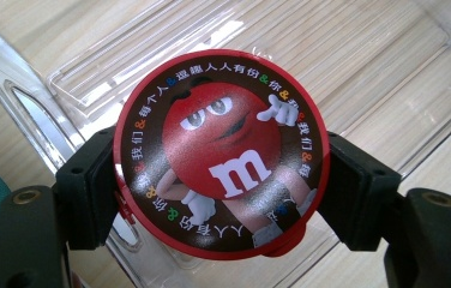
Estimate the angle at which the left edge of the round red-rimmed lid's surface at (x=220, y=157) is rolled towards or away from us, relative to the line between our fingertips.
1° towards

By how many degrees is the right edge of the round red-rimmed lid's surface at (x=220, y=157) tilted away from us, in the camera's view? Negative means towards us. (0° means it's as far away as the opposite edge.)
6

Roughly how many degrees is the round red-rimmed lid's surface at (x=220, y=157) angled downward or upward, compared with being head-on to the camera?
11° up

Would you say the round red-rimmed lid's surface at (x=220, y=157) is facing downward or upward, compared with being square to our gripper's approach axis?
up

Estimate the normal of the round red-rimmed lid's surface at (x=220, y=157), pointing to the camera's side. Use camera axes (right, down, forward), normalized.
[0.12, -0.24, -0.96]

